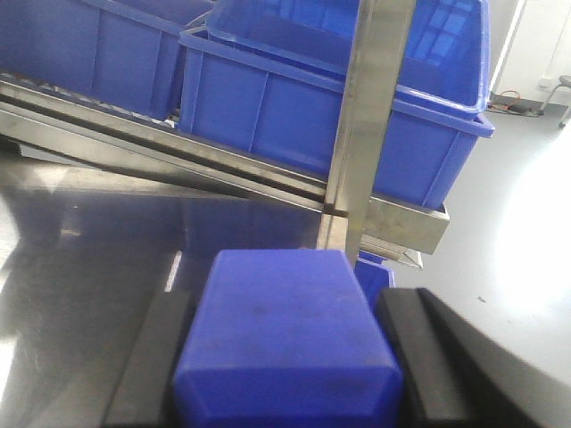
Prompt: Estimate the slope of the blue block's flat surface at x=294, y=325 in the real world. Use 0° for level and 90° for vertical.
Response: 11°

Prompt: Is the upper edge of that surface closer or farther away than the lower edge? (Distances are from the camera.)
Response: farther away

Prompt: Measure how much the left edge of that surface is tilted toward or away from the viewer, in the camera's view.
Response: 0°

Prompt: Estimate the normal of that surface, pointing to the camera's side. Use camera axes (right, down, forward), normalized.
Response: x=-0.01, y=-0.93, z=-0.38

